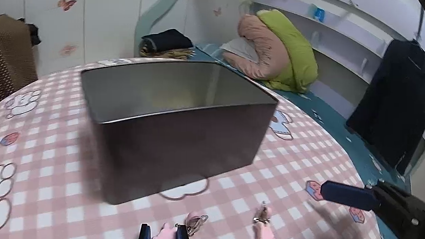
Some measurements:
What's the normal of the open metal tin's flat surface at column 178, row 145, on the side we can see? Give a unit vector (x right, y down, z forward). [0.55, 0.52, -0.65]
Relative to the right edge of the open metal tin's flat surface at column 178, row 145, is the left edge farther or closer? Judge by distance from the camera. closer
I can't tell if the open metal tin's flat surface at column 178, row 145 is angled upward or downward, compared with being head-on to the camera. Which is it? downward
